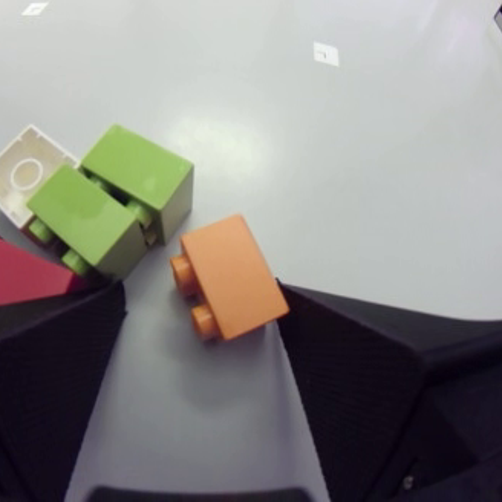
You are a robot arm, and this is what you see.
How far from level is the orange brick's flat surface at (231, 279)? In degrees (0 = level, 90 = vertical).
1°
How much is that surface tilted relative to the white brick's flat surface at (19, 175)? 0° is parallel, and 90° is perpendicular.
1°
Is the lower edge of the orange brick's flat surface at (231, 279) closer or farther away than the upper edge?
Closer
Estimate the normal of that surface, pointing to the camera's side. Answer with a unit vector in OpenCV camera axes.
(0.17, -0.32, -0.93)
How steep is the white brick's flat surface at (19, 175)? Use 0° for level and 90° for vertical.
2°
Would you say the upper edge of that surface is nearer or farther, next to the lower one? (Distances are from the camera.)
Farther
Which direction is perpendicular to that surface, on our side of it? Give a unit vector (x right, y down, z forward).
(0.19, -0.34, -0.92)
